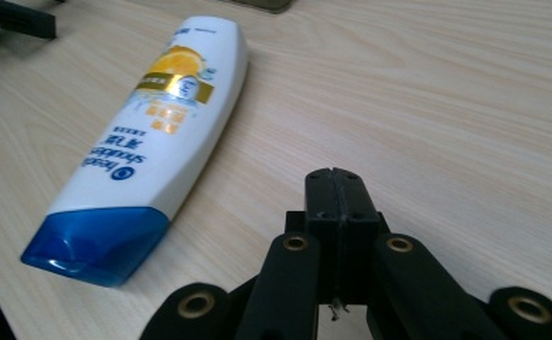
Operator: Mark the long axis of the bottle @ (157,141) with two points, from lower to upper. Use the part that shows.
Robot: (76,279) and (230,19)
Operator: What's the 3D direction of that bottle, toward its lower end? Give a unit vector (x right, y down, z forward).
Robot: [-0.32, 0.86, -0.41]
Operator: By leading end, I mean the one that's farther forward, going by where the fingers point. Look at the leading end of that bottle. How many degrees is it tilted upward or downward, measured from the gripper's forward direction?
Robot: 45 deg up
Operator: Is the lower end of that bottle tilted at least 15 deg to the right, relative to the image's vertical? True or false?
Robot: false
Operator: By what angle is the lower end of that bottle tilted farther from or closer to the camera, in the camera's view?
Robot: 24 deg closer
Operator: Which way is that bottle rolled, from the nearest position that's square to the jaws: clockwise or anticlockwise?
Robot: clockwise
